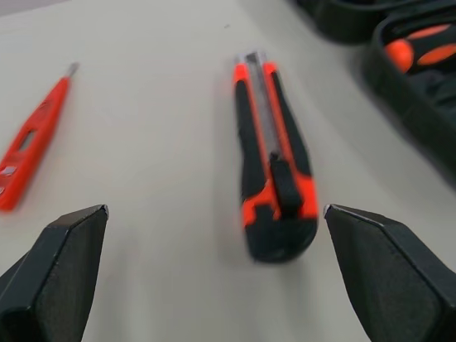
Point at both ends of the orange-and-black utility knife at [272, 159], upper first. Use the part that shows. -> [253, 52] and [289, 261]
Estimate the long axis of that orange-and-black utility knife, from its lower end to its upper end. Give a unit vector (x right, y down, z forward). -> x=-0.07, y=-0.80, z=0.60
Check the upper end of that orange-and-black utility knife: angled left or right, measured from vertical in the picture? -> Left
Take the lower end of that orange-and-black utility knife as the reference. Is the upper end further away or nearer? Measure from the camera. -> Further away
